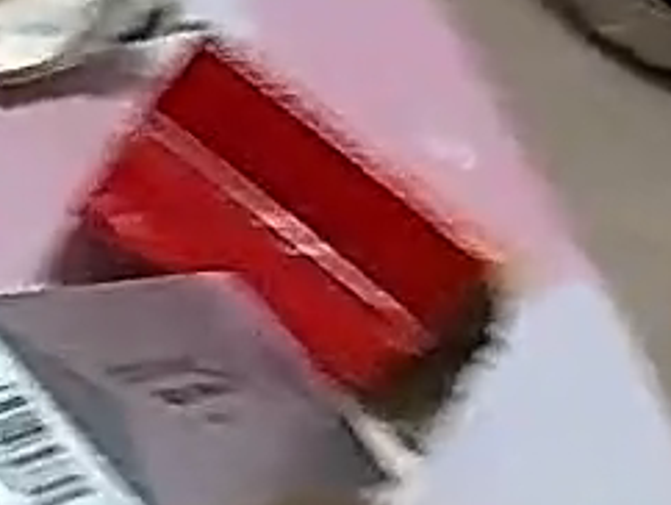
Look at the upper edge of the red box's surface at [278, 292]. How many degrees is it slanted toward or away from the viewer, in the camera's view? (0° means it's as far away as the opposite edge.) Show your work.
Normal (right, down, forward): x=-0.01, y=-0.14, z=-0.99
Result: Away by 7 degrees.
